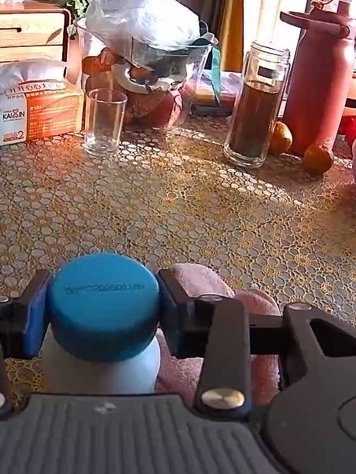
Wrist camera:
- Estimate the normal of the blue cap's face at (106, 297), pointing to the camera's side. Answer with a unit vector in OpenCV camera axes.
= (0.13, -0.74, -0.66)
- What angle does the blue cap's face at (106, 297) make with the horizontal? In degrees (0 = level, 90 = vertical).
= 5°
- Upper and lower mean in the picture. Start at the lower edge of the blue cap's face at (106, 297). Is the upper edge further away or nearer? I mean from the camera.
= Further away
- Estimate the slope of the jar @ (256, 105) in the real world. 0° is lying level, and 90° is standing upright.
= 86°
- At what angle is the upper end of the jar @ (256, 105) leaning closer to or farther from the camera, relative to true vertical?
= Closer by 4°
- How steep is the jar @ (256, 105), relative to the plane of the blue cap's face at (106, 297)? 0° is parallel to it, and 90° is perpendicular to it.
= 88°
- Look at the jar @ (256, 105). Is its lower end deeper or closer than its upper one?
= Deeper
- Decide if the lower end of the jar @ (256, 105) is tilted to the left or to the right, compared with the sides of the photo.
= Left
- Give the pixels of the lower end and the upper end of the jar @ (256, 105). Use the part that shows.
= (240, 166) and (269, 44)
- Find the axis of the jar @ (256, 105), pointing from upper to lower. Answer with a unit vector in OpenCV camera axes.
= (-0.17, 0.73, 0.67)
